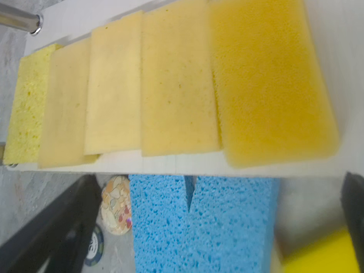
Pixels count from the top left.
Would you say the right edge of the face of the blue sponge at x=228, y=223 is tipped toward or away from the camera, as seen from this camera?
toward the camera

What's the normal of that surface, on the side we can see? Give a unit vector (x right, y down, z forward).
(-0.68, -0.21, -0.71)

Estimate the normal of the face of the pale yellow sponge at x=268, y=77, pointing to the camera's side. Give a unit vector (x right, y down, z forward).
(-0.61, 0.03, -0.79)

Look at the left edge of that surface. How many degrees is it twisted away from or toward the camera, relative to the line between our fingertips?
30° away from the camera

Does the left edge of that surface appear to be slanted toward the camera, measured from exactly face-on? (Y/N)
N

